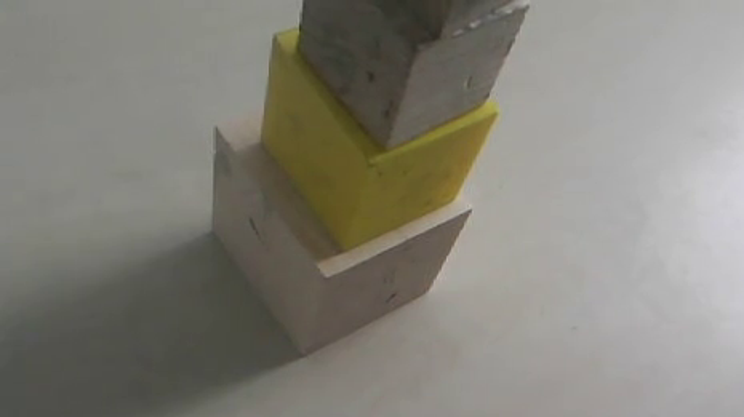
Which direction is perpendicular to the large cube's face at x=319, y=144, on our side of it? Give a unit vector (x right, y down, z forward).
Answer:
x=-0.79, y=0.39, z=-0.47
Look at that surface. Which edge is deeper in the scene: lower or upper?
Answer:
lower
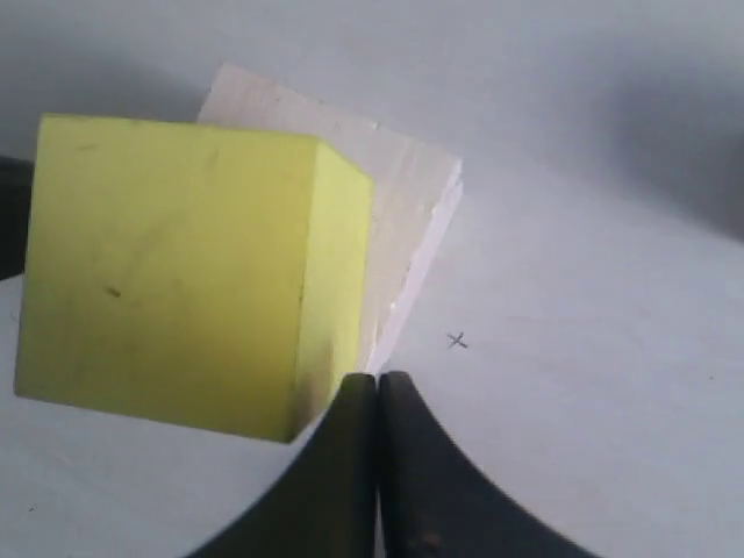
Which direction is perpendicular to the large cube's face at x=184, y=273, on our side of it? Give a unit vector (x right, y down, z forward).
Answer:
x=-0.13, y=0.00, z=-0.99
